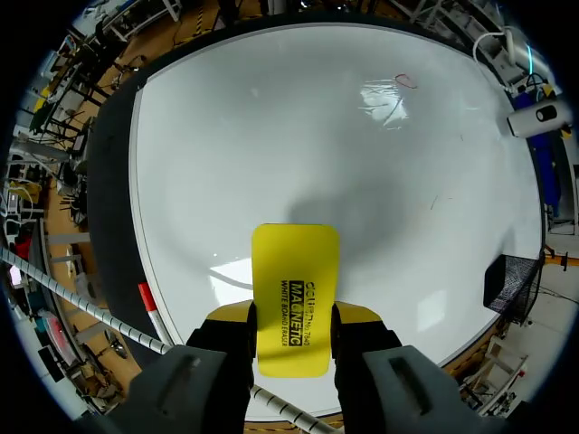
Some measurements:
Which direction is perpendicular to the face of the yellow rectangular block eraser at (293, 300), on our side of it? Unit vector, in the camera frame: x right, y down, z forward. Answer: (0.00, -0.07, -1.00)
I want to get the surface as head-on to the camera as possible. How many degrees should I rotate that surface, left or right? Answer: turn it left by 1°
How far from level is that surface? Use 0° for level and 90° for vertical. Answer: 3°
